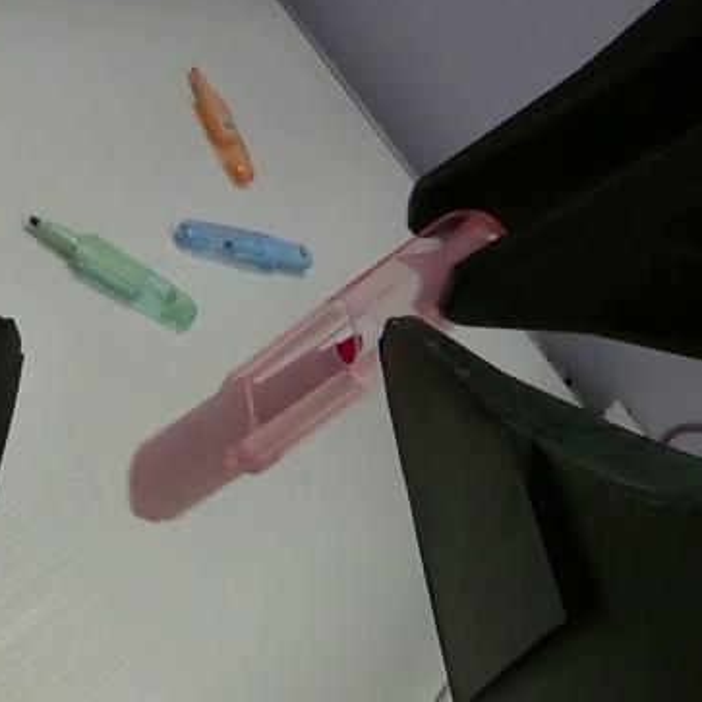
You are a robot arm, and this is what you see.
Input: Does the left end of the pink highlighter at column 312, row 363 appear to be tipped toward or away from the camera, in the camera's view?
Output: Away from the camera.
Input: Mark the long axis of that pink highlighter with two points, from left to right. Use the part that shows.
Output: column 138, row 518 and column 484, row 209
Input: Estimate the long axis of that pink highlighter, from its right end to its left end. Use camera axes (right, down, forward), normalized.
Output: x=-0.65, y=0.57, z=0.50
